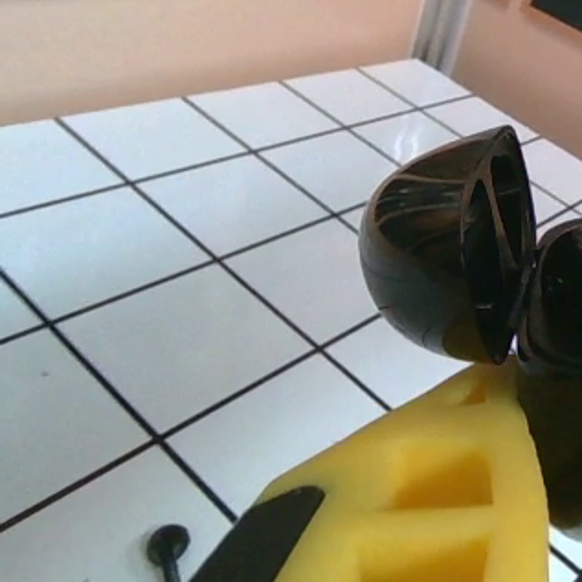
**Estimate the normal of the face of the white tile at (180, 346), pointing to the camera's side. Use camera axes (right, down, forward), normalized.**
x=0.13, y=-0.75, z=-0.65

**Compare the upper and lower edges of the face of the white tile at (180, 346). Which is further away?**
upper

